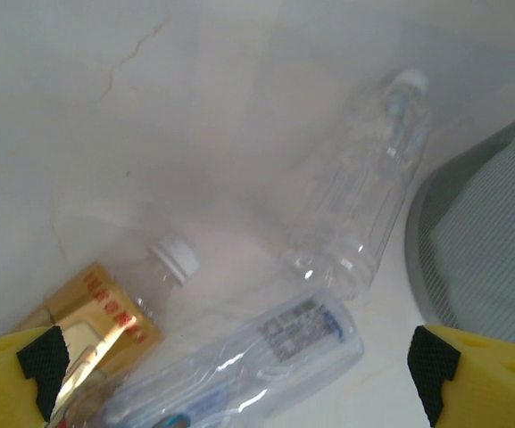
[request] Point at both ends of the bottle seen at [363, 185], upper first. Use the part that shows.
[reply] [409, 68] and [322, 289]
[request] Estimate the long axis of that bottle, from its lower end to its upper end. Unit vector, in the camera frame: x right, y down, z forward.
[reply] [0.42, -0.75, 0.51]
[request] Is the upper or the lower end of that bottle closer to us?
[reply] the lower end
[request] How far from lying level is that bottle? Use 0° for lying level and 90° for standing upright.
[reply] 10°
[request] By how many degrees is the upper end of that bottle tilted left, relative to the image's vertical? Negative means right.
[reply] -21
